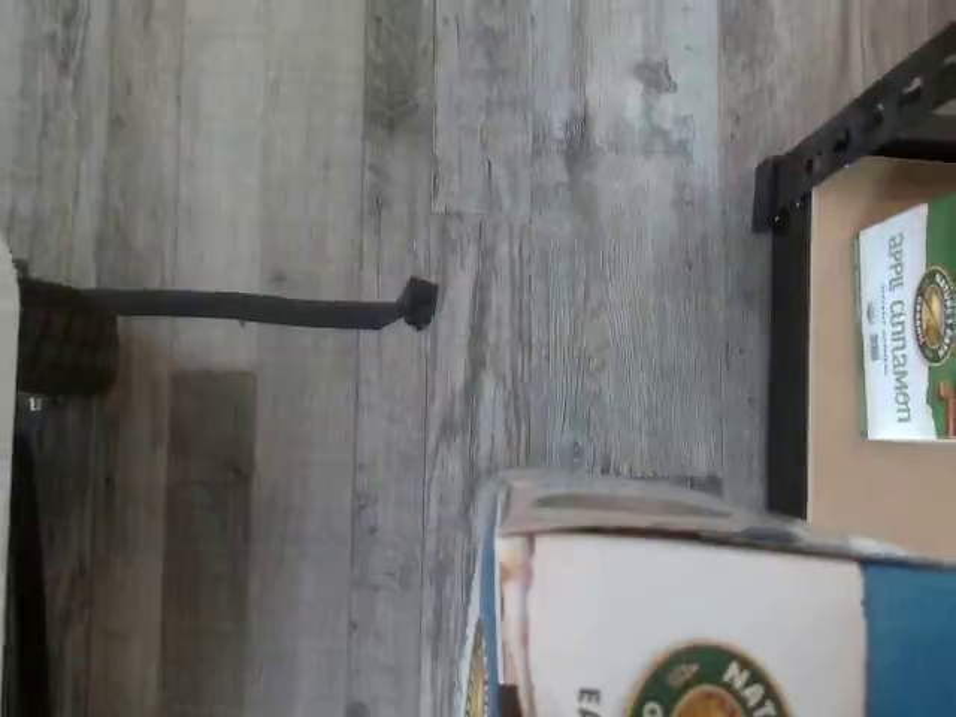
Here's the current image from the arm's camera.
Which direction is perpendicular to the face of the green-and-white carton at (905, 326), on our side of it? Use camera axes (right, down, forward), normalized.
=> x=-1.00, y=0.01, z=-0.07
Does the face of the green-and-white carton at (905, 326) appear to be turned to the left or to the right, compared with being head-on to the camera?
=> Left
